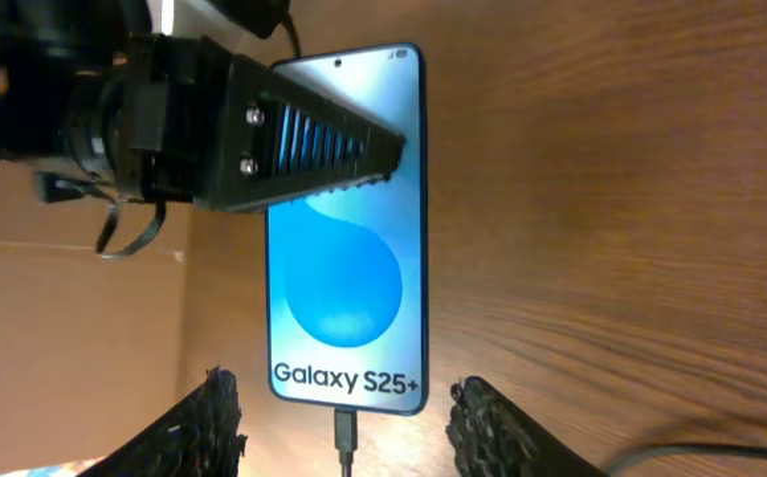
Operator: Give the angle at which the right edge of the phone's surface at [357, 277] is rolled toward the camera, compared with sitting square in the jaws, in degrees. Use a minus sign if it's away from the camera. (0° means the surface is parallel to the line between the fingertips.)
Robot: 16
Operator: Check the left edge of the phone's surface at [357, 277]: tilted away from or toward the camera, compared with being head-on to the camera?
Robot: Away from the camera.
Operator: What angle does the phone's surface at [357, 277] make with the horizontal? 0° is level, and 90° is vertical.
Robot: 38°.
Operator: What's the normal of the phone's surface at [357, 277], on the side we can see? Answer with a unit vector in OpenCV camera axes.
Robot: (-0.22, 0.02, -0.98)
